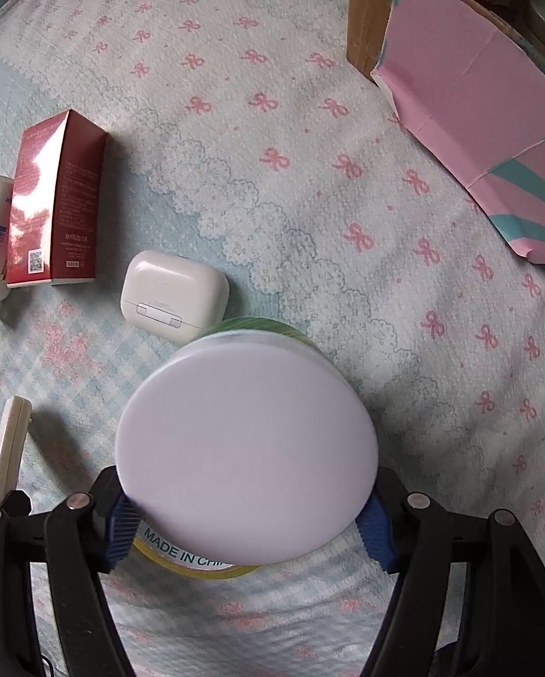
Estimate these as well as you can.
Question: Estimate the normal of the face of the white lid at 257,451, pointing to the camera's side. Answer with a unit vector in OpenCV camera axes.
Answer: (0.02, 0.16, -0.99)

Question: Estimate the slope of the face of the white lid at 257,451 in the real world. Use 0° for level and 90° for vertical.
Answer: 7°

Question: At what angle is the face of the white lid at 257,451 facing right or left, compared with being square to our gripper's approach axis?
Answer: Left by 4°

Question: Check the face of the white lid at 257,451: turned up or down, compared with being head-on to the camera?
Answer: Down

